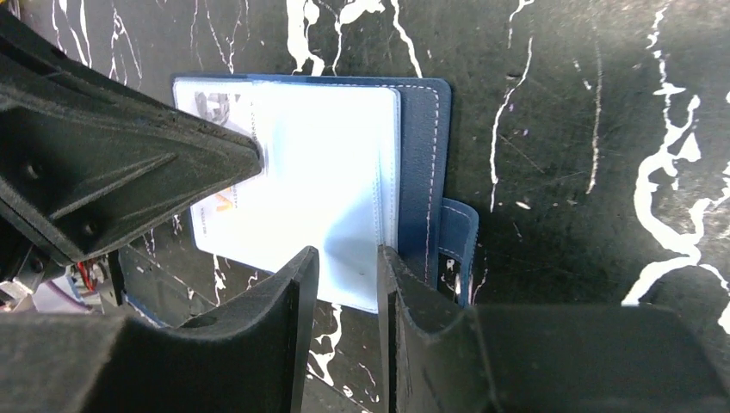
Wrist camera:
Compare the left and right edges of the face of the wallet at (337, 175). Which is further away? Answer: Left
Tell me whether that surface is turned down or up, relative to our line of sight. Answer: Down
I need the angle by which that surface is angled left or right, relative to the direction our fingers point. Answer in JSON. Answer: {"direction": "left", "degrees": 36}
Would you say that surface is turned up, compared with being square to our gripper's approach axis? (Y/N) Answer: Y
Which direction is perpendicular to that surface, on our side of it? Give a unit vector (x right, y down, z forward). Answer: [-0.52, 0.29, -0.80]
